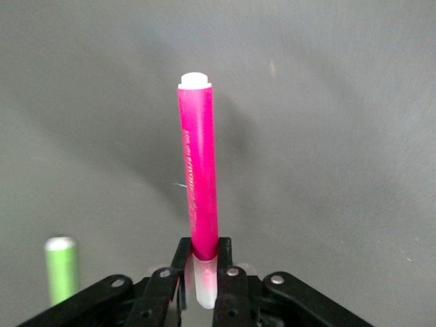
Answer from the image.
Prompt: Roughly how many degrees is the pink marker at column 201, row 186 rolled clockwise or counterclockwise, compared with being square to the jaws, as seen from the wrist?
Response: 0 degrees.

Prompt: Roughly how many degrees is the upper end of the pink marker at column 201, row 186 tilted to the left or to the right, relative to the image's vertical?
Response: 3 degrees left.

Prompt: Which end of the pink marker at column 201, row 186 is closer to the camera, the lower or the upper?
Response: Upper.

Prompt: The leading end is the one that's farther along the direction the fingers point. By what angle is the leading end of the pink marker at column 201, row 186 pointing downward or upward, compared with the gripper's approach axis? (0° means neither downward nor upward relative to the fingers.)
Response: 70 degrees down.

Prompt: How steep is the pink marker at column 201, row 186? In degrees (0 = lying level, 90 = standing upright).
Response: 3 degrees.

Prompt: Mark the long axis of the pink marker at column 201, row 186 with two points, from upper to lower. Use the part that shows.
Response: column 195, row 72 and column 207, row 308

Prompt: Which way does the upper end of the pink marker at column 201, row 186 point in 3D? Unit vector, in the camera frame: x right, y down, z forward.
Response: x=-0.02, y=-0.91, z=-0.42

